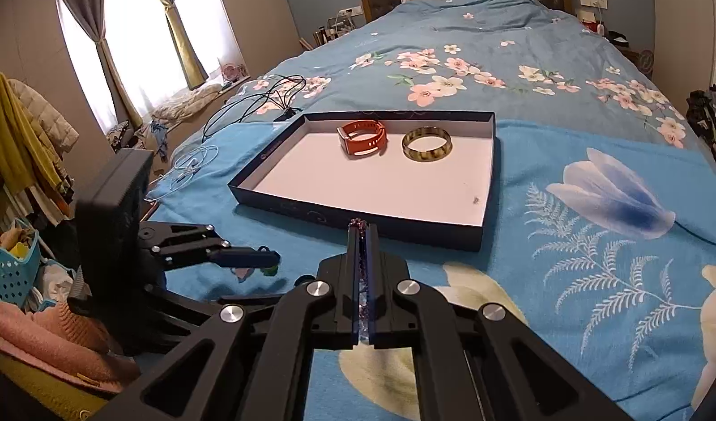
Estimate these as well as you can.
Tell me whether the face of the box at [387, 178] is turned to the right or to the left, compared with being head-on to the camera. Left
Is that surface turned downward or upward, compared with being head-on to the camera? Up
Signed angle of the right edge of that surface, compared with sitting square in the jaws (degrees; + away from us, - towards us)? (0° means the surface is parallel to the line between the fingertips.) -14
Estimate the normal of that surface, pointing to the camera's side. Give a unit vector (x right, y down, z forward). [-0.25, -0.68, -0.69]
